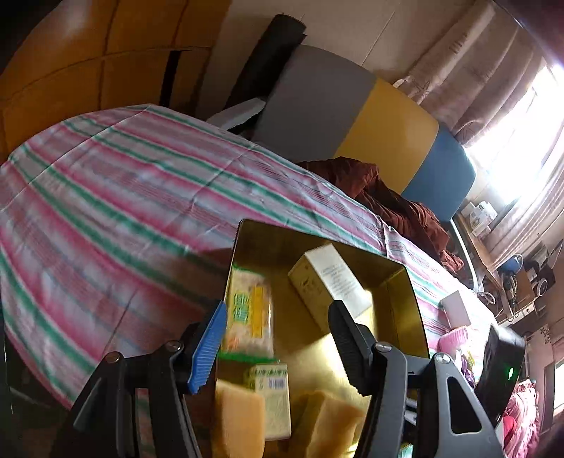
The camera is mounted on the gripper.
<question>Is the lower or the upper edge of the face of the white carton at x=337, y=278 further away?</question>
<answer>upper</answer>
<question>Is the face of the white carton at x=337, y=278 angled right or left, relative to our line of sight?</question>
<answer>right</answer>
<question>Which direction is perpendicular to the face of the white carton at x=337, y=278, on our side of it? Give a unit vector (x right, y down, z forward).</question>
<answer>(0.37, -0.62, -0.69)</answer>
